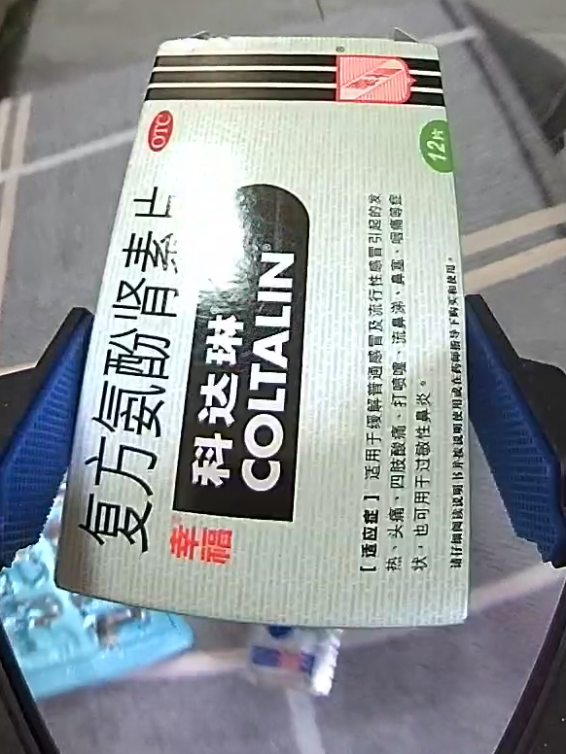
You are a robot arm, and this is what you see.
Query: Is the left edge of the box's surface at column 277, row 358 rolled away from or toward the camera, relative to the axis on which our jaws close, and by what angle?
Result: 3 deg away from the camera
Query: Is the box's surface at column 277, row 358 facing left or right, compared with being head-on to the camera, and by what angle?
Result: 3 deg left
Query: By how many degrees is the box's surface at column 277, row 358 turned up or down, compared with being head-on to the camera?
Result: 16 deg up
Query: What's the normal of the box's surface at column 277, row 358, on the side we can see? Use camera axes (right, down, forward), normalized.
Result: (-0.04, -0.24, -0.97)
